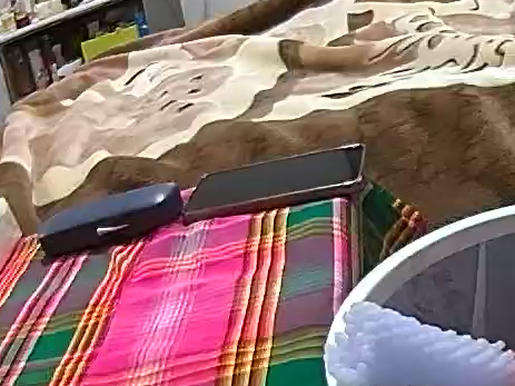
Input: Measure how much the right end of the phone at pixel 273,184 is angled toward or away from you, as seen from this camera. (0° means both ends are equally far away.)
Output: toward me by 18 deg
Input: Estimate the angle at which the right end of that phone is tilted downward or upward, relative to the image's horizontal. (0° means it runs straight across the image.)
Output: upward by 11 deg
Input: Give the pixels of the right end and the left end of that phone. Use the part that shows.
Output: 367,166 and 179,203
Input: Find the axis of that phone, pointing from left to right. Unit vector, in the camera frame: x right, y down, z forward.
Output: (0.93, -0.17, -0.32)
